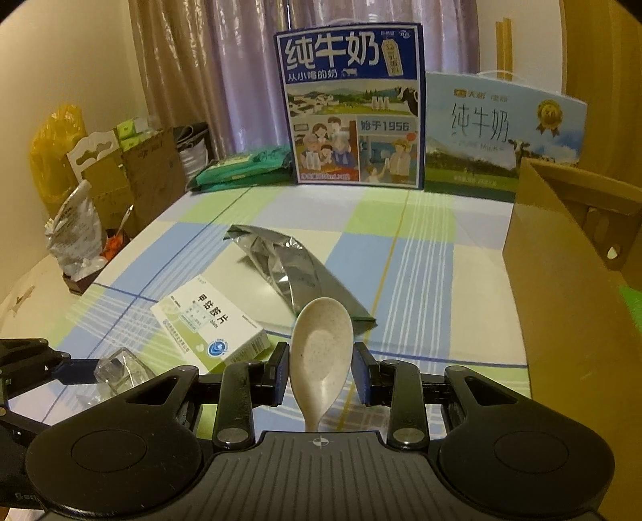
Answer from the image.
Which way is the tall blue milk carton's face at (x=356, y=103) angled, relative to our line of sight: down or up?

down

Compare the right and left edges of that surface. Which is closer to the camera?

the right edge

